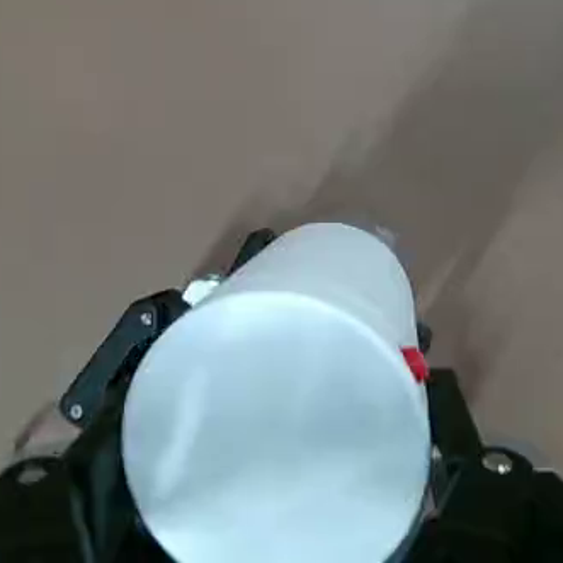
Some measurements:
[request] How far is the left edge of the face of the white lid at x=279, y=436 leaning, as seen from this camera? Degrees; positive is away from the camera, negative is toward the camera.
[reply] 10
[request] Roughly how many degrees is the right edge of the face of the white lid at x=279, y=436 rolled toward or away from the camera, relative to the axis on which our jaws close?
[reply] 5 degrees toward
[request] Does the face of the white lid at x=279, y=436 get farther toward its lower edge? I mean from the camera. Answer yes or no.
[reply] yes
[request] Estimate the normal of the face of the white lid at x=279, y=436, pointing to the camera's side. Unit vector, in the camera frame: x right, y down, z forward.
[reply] (-0.16, 0.23, -0.96)
